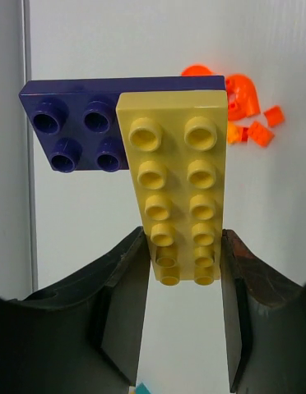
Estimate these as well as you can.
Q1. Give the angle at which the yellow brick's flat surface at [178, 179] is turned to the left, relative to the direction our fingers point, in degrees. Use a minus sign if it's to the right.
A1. -1

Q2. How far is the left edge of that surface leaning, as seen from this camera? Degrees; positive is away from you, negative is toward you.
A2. 3

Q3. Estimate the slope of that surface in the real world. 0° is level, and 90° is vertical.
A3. 45 degrees.

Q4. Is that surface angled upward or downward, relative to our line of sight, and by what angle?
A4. 40 degrees down.

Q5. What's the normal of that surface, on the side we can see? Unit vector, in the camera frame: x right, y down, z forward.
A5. [-0.09, 0.68, -0.73]

